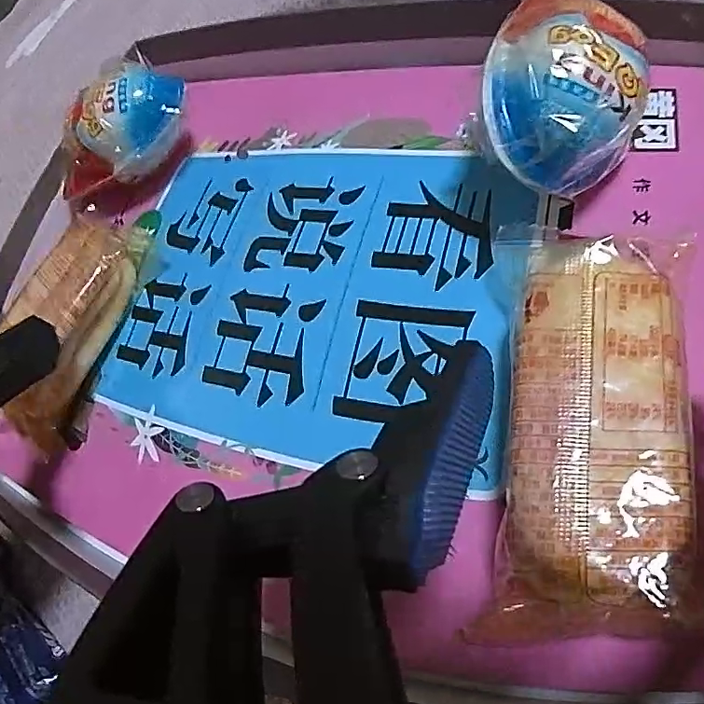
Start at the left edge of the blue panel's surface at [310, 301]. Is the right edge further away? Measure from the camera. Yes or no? no
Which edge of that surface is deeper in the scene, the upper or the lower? the upper edge
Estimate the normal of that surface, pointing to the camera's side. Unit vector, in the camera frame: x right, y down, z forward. x=-0.38, y=-0.40, z=-0.84
